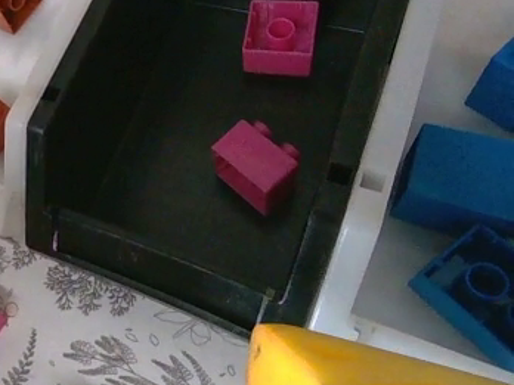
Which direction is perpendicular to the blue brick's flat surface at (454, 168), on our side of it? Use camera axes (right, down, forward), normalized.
[0.01, -0.35, -0.94]
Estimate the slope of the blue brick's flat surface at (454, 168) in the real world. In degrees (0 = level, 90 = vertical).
1 deg.
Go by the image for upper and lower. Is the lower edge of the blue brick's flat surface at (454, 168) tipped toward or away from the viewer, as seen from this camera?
Toward.
